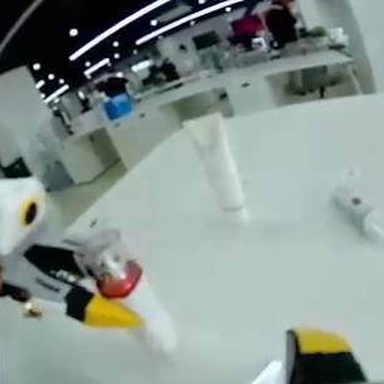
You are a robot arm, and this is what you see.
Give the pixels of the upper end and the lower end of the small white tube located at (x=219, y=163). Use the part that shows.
(x=201, y=115) and (x=236, y=211)

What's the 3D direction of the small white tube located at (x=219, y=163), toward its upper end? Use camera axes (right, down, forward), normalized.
[-0.35, -0.85, -0.39]

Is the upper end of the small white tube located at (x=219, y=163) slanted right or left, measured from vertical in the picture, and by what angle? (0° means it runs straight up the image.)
Left by 20°

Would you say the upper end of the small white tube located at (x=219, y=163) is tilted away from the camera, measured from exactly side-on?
Nope

